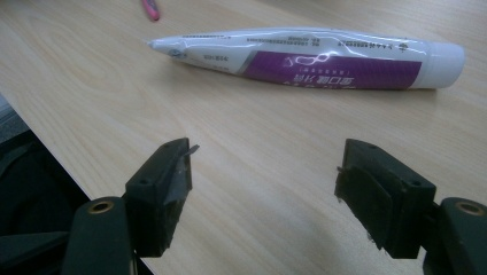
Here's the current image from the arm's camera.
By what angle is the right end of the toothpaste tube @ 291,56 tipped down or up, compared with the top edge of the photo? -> 4° down
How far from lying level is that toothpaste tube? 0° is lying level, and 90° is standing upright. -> 2°
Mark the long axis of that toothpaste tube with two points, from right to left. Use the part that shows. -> 461,69 and 148,46
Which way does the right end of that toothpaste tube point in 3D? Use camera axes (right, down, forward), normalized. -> [0.98, 0.12, -0.14]
